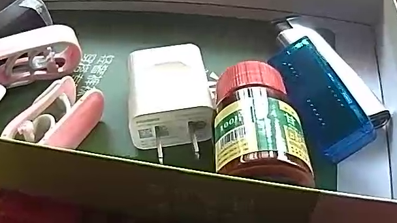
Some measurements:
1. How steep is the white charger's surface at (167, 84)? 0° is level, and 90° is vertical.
3 degrees
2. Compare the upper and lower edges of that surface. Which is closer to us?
lower
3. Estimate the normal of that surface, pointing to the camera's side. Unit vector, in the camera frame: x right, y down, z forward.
x=0.01, y=-0.70, z=-0.71
